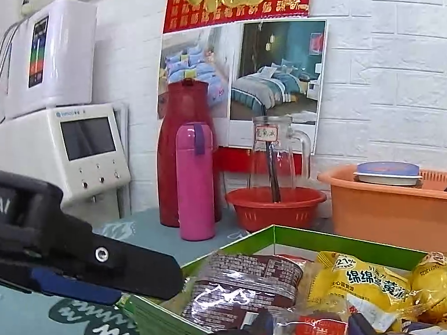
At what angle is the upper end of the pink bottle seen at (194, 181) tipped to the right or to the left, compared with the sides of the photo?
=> 4° to the left
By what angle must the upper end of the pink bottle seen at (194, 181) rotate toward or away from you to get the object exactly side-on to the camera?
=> Turn it 10° away from me
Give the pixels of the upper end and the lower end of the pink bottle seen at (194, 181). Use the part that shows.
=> (191, 122) and (200, 240)
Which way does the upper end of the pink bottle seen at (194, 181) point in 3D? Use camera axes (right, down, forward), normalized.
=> [-0.06, -0.99, -0.14]
